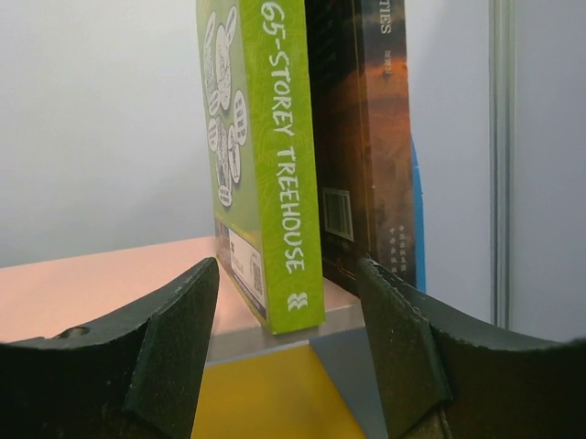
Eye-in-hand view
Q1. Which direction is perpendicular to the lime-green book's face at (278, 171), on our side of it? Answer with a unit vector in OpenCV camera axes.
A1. (0.23, 0.10, -0.97)

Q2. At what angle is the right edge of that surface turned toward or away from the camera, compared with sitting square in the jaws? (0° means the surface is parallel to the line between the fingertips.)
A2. Away from the camera by 13°.

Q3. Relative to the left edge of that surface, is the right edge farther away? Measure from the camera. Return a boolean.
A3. True

